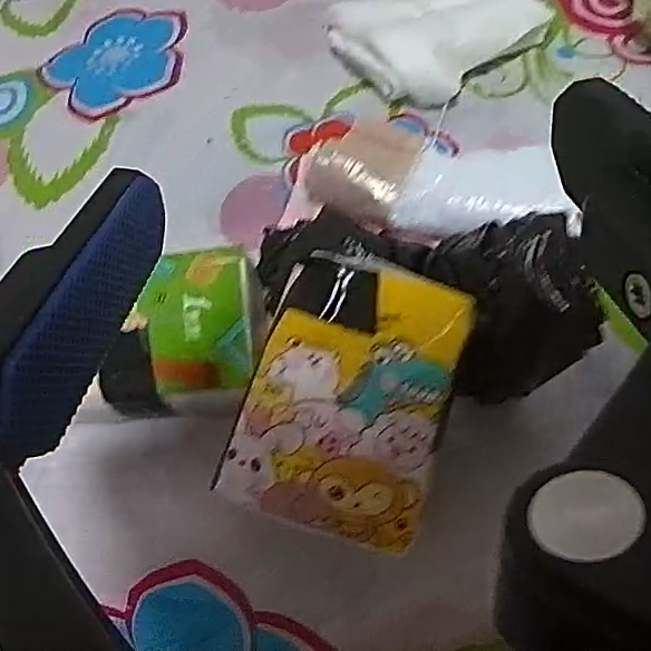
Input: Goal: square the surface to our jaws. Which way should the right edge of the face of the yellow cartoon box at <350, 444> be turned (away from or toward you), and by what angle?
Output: Turn it away from me by 11 degrees
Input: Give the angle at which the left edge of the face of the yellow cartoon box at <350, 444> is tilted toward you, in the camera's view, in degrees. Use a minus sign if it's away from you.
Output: -17
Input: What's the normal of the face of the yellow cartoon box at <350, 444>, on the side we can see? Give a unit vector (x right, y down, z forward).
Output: [-0.32, -0.22, -0.92]
